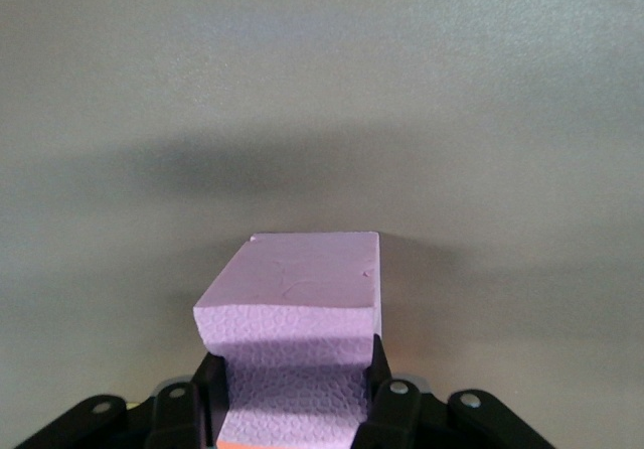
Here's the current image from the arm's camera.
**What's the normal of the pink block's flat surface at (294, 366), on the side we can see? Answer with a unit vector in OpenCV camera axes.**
(-0.15, 0.33, -0.93)

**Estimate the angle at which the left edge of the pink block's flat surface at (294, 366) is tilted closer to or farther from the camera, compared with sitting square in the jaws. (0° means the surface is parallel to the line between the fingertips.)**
Farther by 9°

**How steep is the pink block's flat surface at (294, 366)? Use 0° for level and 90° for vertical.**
2°

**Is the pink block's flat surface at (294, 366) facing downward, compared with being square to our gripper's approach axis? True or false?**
True

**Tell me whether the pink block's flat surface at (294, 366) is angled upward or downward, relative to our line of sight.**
Down

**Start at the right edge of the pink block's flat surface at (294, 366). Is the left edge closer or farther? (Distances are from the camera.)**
Farther

